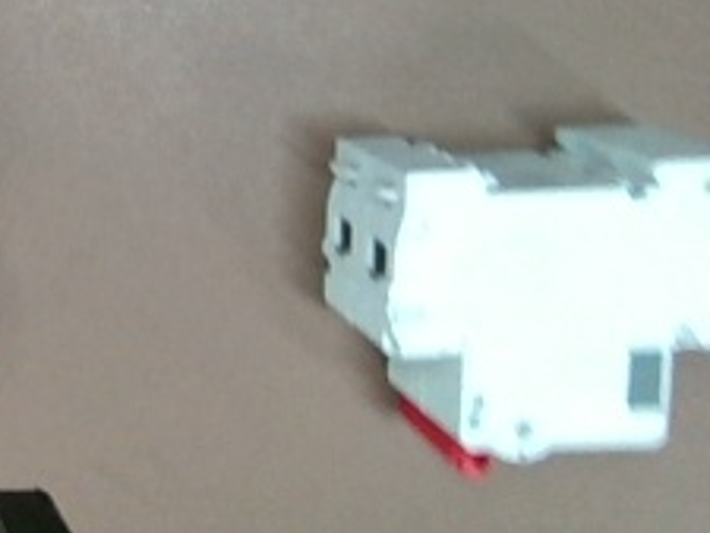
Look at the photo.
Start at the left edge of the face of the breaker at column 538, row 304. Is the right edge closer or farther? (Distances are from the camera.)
farther
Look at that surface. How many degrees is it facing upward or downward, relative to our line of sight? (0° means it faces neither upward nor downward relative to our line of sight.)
22 degrees down
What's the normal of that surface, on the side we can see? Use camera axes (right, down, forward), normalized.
(0.39, 0.31, -0.87)
